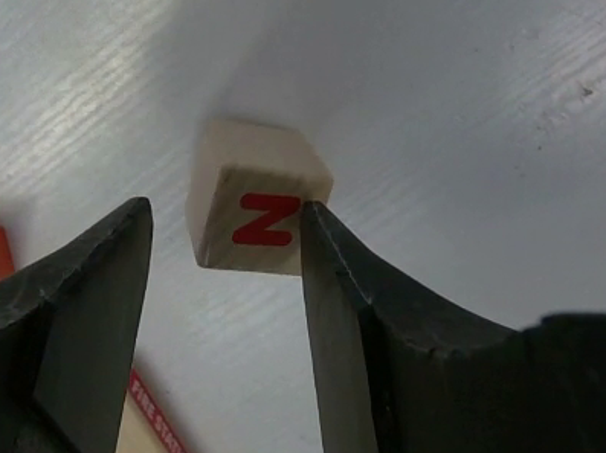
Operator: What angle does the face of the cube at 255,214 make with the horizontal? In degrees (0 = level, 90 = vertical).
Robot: 11°.
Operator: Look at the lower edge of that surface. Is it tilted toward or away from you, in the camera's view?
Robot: Away.
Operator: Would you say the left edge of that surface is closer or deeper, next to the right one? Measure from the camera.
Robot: Closer.
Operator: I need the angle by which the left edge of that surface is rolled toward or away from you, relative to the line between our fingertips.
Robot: 8° toward.
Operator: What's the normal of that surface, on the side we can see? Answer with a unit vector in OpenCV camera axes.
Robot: x=0.21, y=0.46, z=-0.86
